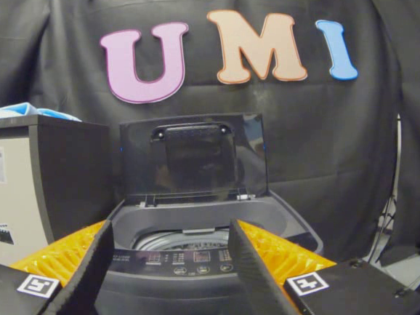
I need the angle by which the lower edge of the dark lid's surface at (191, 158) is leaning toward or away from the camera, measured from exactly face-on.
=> away from the camera by 5°
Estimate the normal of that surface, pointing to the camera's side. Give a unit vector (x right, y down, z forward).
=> (0.07, 0.08, -0.99)
